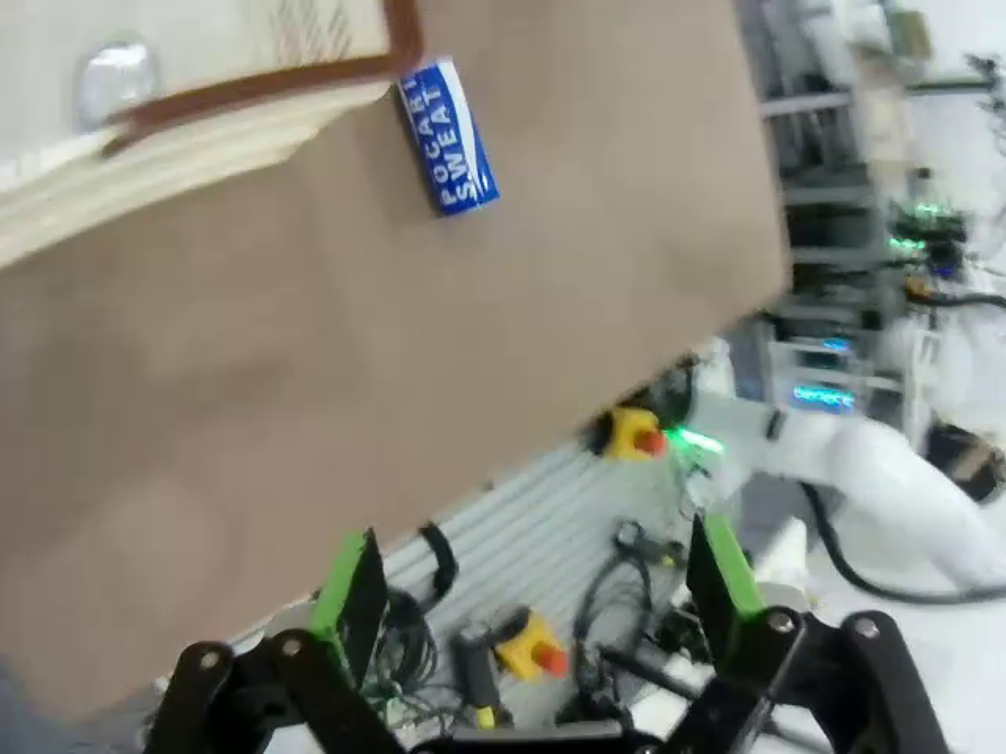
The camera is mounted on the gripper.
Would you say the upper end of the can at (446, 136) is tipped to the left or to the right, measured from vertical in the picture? To the left.
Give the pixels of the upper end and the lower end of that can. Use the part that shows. (424, 63) and (469, 210)
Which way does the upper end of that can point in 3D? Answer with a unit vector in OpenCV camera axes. [-0.27, -0.88, -0.39]
